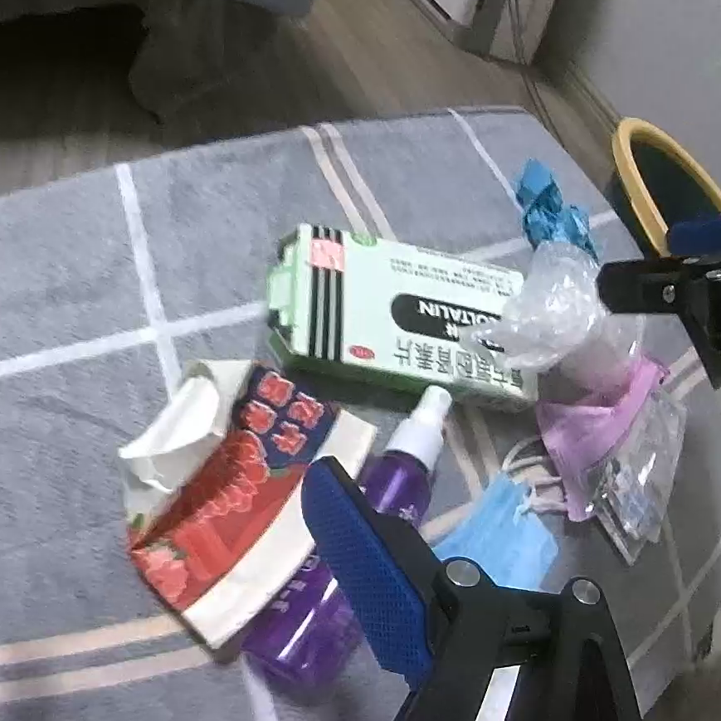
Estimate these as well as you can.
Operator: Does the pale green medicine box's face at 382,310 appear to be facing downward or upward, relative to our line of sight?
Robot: up
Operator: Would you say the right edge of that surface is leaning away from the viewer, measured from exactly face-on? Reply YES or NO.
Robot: YES
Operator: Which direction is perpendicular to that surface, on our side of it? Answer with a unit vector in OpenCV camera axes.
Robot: (0.33, -0.43, -0.84)
